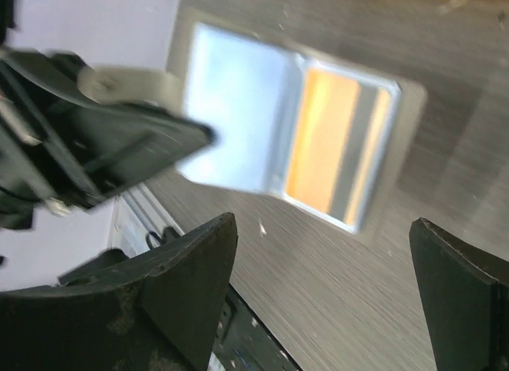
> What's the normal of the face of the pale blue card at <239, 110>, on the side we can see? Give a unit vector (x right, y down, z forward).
(-0.12, 0.33, -0.94)
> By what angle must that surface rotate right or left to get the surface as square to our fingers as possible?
Turn it left by 6 degrees
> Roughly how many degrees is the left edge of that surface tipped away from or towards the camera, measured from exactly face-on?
Away by 9 degrees
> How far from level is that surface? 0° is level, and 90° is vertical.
47 degrees
